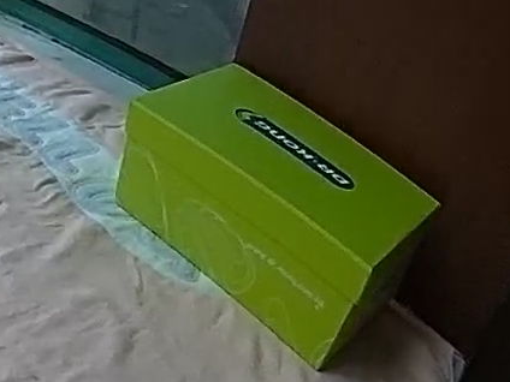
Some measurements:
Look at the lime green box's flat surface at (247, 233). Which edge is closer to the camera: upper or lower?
Upper.
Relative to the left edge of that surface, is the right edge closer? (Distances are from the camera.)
Yes.
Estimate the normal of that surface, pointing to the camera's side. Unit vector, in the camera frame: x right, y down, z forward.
x=-0.54, y=0.28, z=-0.80
